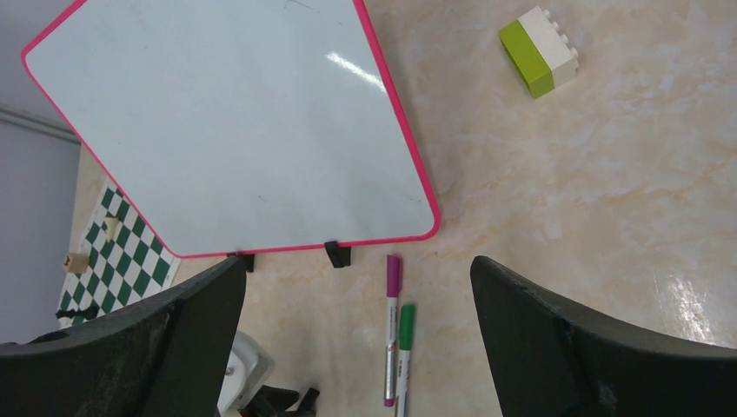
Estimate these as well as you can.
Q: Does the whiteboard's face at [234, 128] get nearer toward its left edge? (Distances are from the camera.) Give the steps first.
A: Normal (right, down, forward): x=-0.37, y=0.57, z=-0.74
Result: no
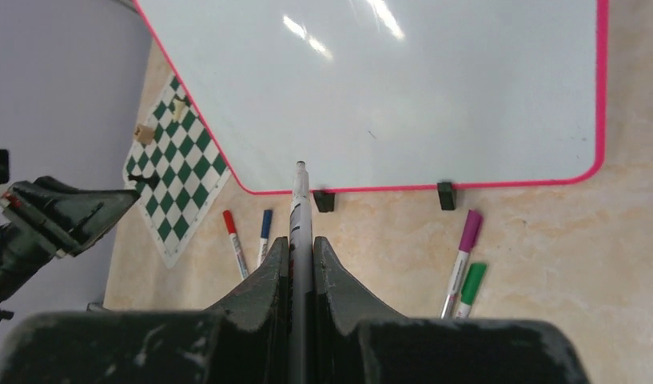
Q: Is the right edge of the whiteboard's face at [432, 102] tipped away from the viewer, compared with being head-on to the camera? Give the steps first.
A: Normal (right, down, forward): x=-0.52, y=0.59, z=-0.62
Result: no
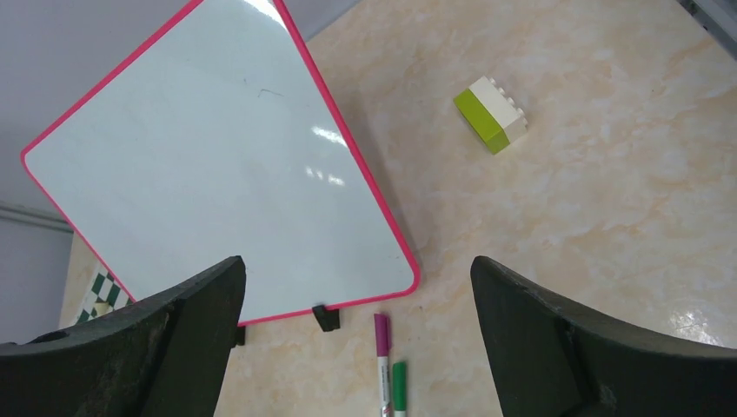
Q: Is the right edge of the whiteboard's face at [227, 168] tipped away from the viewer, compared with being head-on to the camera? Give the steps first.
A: Normal (right, down, forward): x=-0.31, y=0.47, z=-0.83
Result: no
